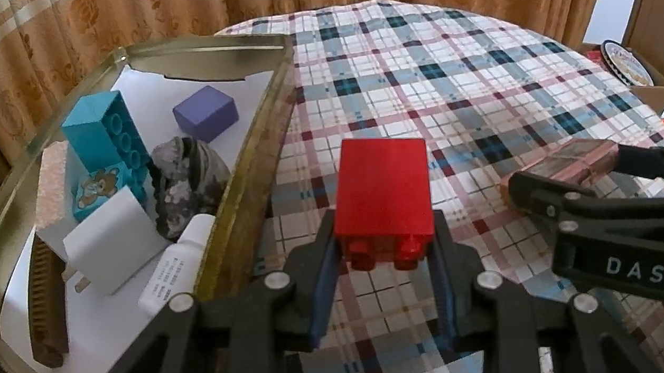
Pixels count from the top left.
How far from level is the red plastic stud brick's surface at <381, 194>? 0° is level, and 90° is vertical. 11 degrees
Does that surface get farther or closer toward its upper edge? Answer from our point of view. Farther
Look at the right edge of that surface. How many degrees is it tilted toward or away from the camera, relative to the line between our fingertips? 0 degrees
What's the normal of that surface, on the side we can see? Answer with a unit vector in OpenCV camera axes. [-0.12, -0.46, -0.88]
